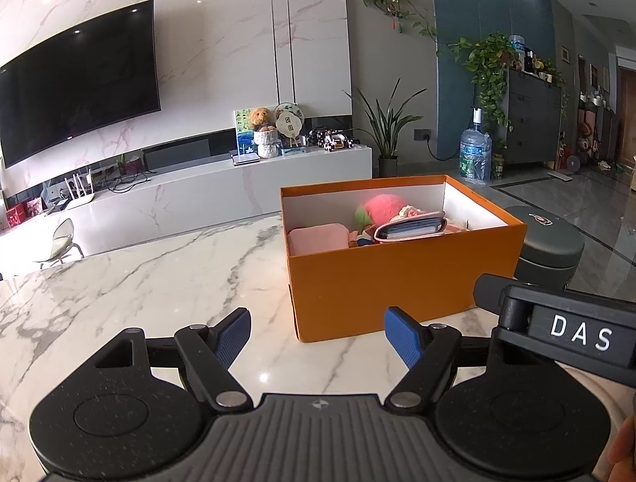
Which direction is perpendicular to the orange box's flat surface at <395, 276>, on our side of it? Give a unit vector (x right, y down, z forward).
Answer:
x=0.14, y=0.47, z=-0.87
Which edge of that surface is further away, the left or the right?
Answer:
The right edge
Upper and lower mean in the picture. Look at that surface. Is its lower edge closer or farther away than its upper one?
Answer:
Farther away
